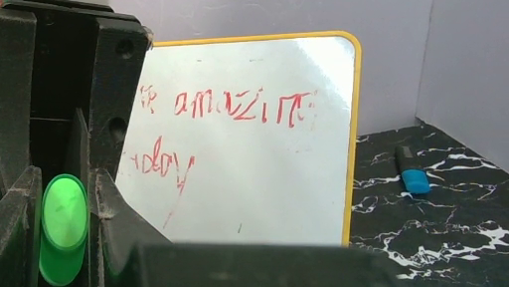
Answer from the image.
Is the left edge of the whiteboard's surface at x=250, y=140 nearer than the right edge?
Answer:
No.
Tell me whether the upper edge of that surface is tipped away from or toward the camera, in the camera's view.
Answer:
Away.
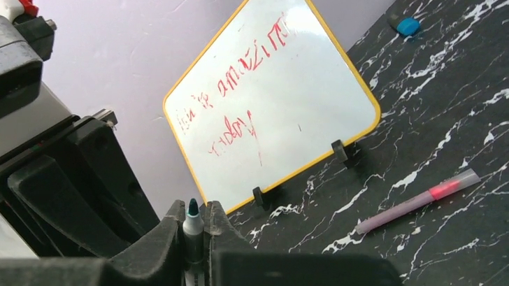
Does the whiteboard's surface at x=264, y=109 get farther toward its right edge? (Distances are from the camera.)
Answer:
No.
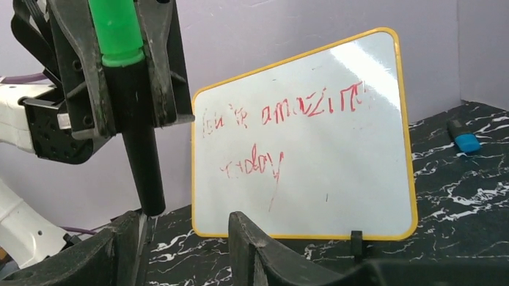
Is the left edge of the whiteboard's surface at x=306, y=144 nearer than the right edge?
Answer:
No.
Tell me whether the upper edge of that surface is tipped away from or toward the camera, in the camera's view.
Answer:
Away.
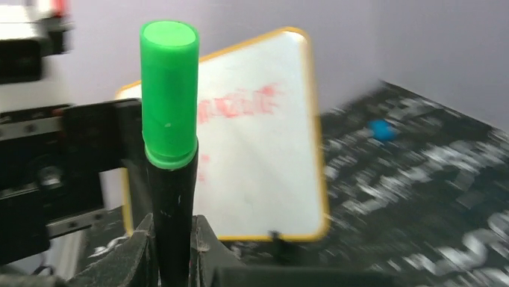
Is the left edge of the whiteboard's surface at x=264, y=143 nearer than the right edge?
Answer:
No.
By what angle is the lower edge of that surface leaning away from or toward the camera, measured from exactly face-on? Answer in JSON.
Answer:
{"direction": "toward", "degrees": 4}
